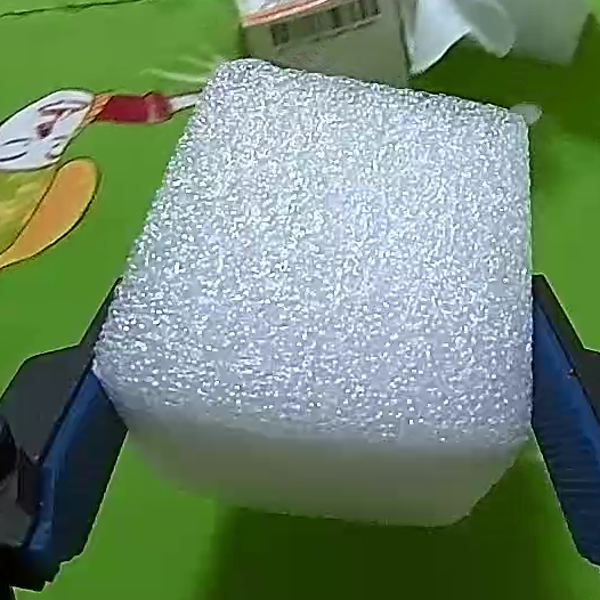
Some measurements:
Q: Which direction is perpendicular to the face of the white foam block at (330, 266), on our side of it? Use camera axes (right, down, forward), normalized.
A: x=0.00, y=-0.47, z=-0.88
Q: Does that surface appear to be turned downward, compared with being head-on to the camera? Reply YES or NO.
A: NO
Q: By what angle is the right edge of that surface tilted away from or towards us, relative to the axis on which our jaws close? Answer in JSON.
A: {"direction": "away", "degrees": 2}
